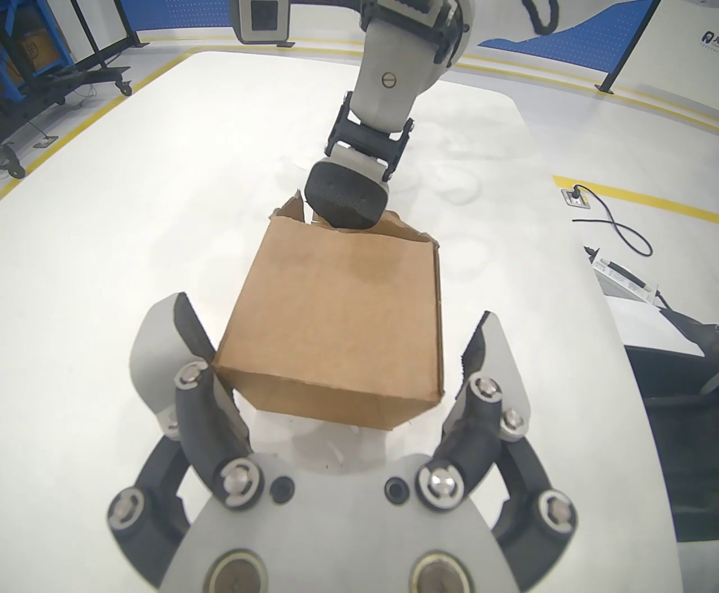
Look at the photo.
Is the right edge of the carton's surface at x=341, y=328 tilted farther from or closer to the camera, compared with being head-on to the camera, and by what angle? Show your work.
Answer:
Normal (right, down, forward): (0.10, -0.55, -0.83)
Result: 3 deg farther
